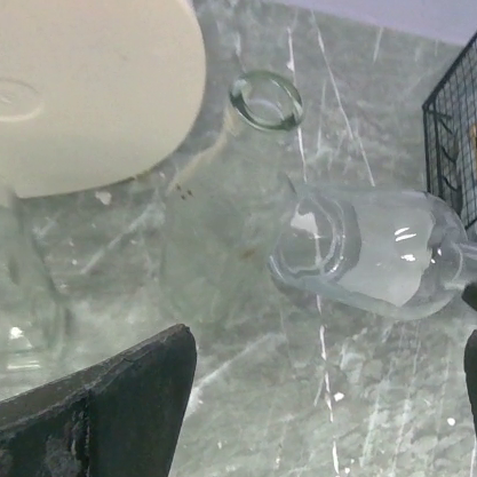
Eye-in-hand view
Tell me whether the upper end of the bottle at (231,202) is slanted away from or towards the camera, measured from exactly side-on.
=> Towards the camera
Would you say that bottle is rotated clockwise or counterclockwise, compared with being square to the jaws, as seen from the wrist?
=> Clockwise
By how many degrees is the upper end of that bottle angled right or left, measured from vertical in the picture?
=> Right by 18 degrees
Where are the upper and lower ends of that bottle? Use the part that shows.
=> (274,72) and (190,327)
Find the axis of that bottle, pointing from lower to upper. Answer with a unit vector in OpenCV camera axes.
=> [0.21, -0.56, -0.80]
